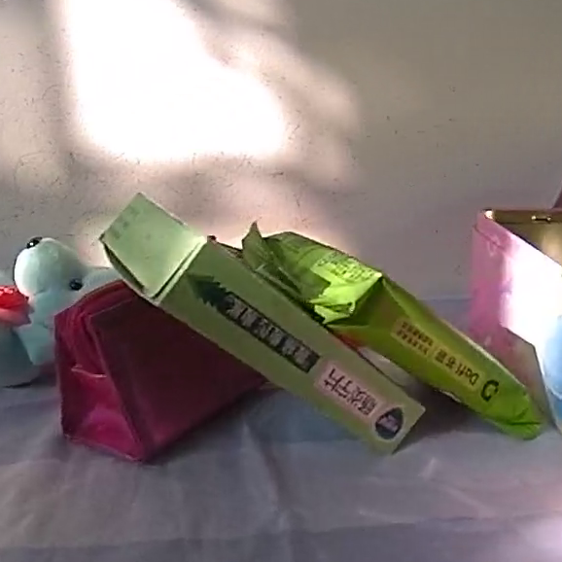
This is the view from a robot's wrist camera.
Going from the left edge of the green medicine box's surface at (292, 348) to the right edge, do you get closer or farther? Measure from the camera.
Farther.
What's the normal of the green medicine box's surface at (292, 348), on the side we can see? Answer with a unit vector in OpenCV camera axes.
(0.43, 0.31, -0.85)
